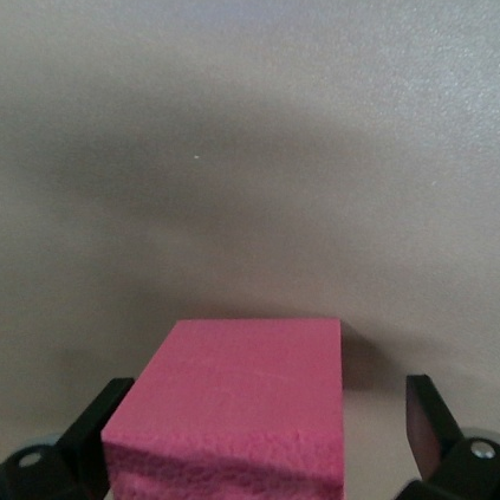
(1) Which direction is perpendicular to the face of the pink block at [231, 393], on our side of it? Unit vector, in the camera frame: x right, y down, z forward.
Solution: (-0.06, -0.95, -0.30)
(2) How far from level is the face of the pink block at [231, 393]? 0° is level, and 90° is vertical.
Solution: 89°
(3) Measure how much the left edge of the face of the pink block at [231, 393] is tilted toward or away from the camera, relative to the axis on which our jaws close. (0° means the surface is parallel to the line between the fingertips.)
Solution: 1° away from the camera
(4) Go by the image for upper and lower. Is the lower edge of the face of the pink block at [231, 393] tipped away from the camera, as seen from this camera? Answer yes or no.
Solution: no
